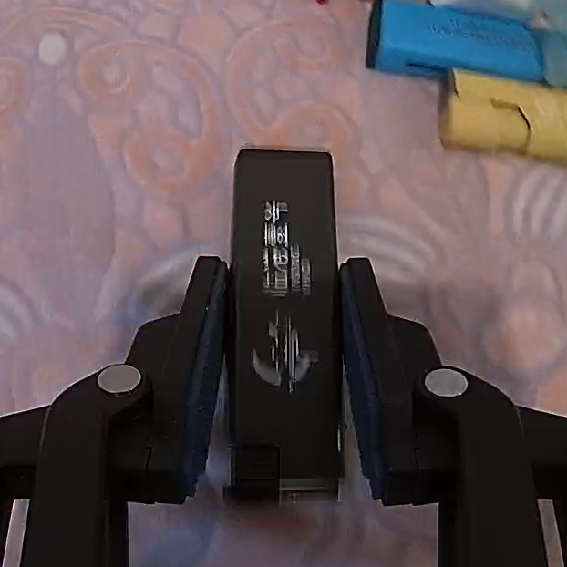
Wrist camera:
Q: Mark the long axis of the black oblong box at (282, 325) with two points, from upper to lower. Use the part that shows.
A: (279, 148) and (285, 501)
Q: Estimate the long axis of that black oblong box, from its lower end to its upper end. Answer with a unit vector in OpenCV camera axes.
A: [-0.02, -0.95, 0.30]
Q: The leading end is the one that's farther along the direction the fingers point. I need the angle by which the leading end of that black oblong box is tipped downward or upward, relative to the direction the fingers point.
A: 42 degrees up.
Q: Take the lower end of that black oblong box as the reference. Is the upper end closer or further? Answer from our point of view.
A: Further.
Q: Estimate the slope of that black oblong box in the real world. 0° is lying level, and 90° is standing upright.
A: 2 degrees.
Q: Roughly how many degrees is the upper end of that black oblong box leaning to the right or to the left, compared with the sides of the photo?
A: 1 degree left.
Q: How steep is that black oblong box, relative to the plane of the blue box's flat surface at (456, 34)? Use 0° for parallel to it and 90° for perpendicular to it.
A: 2 degrees.
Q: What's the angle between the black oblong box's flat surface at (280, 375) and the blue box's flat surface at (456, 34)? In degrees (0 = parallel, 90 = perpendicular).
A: 2 degrees.
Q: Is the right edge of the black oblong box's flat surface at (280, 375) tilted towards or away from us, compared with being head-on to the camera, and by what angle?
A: 0 degrees.
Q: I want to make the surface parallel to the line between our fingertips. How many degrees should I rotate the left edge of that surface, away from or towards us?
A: Turn it 1 degree towards us.
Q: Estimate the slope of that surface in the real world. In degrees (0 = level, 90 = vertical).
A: 5 degrees.
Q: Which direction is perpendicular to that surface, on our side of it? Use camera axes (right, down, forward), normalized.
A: [0.01, -0.26, -0.97]
